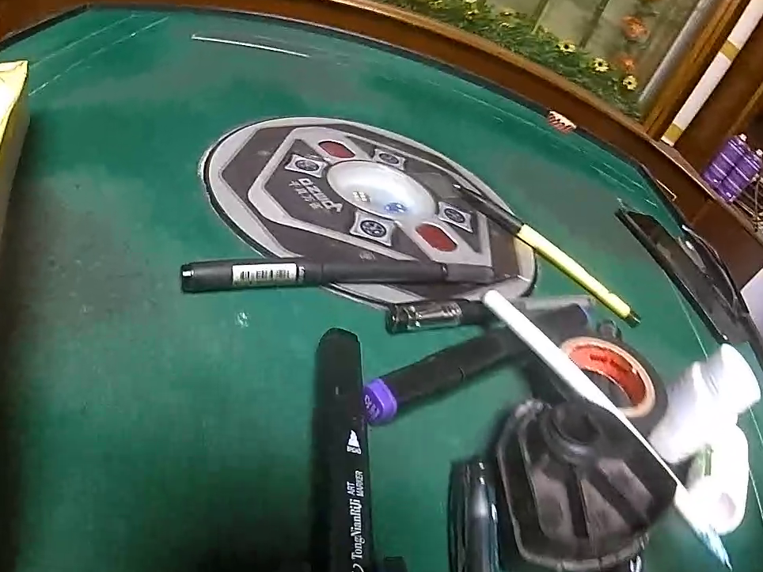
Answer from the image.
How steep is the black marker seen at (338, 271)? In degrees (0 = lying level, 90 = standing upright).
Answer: 0°.
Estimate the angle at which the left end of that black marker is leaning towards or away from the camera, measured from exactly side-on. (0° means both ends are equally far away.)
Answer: Towards the camera by 28°.
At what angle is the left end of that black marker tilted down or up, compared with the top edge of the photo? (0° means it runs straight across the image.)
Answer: Down by 1°.
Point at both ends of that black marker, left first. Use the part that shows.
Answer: (181, 279) and (496, 276)
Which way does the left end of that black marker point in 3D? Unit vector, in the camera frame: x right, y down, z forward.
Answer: (-0.86, 0.01, -0.50)
